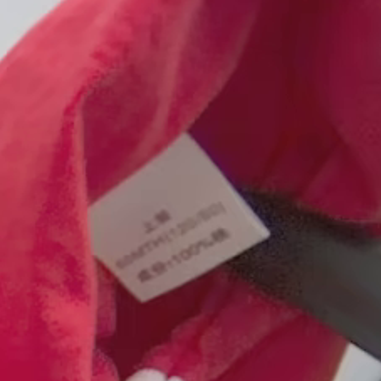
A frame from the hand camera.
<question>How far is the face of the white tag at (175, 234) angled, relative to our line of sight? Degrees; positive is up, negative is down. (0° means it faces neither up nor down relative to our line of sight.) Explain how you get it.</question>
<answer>Normal (right, down, forward): x=-0.05, y=0.62, z=-0.78
Result: -41</answer>
